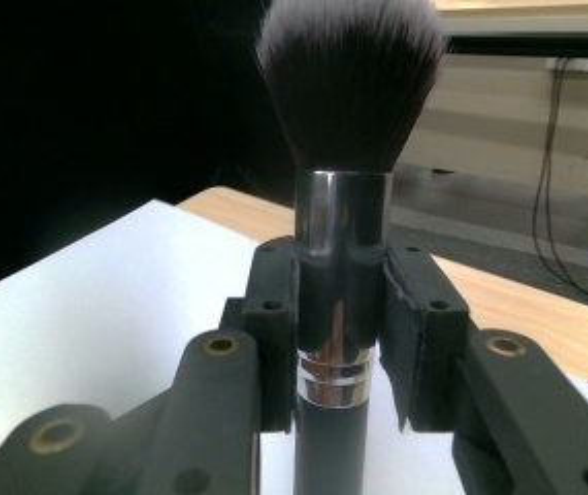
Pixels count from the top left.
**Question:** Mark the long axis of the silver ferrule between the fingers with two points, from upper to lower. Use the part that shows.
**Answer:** [349, 172] and [333, 407]

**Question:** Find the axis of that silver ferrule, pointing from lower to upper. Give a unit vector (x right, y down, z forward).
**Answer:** (0.03, -0.96, -0.29)

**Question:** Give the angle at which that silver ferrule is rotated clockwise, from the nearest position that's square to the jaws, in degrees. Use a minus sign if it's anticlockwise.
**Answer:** 2

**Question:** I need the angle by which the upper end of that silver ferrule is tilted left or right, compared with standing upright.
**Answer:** 9° right

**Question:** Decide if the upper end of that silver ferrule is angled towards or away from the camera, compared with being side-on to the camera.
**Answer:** Towards the camera

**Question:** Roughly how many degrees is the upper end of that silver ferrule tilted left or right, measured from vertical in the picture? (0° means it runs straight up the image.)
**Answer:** 4° right

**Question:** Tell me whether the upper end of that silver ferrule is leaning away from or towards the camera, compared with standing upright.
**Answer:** Away from the camera

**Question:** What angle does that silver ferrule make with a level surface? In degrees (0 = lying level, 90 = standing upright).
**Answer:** 70°

